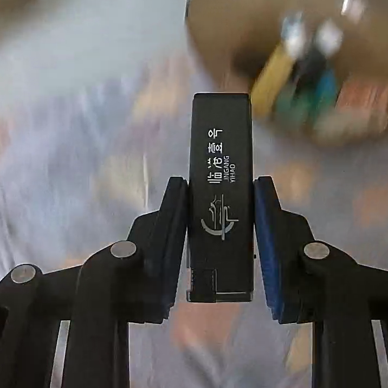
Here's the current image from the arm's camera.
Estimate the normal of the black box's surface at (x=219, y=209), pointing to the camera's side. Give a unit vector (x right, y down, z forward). x=-0.24, y=-0.29, z=-0.93
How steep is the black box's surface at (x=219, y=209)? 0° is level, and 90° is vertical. 21°
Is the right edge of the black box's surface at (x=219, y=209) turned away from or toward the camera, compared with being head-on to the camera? toward
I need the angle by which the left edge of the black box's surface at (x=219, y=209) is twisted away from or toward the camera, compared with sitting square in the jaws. 11° away
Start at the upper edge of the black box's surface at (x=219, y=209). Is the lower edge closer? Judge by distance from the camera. yes
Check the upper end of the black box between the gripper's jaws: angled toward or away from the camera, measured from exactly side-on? away
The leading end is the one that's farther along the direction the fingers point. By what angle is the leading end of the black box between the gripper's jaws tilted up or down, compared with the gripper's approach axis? 42° up
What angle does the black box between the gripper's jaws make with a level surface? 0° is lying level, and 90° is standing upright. 6°
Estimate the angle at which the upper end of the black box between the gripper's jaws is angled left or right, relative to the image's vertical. 1° right
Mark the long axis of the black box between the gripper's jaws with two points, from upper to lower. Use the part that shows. (x=222, y=93) and (x=219, y=302)
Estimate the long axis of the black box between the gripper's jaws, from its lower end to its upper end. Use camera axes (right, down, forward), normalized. x=0.05, y=-0.96, z=0.29
